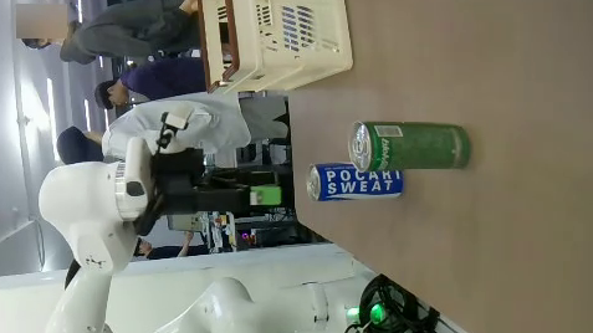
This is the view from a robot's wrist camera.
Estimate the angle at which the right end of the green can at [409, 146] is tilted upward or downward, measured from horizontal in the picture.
downward by 3°
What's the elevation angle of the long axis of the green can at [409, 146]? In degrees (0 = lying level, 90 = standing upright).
88°
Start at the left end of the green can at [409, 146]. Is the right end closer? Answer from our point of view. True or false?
false
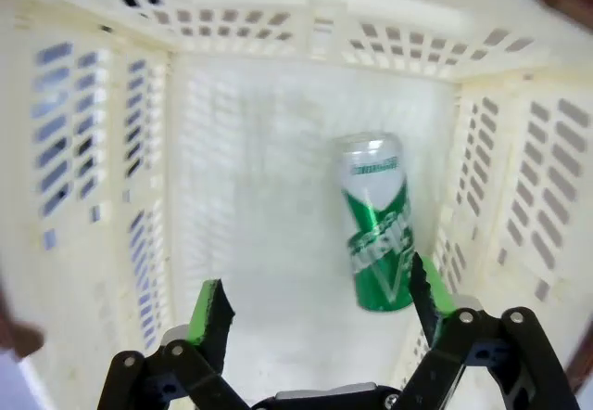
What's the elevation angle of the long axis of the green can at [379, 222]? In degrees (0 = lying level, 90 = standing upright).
4°
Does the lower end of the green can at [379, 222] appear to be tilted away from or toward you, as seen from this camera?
away from me
